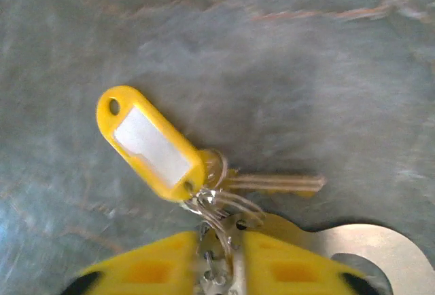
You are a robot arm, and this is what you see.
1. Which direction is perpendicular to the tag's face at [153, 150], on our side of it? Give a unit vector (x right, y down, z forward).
[-0.21, 0.10, -0.97]
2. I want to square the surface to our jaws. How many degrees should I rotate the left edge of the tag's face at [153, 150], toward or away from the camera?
Turn it 11 deg toward the camera.
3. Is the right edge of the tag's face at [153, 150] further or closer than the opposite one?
Closer.
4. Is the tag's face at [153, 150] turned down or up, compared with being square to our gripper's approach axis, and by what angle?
21 deg up.
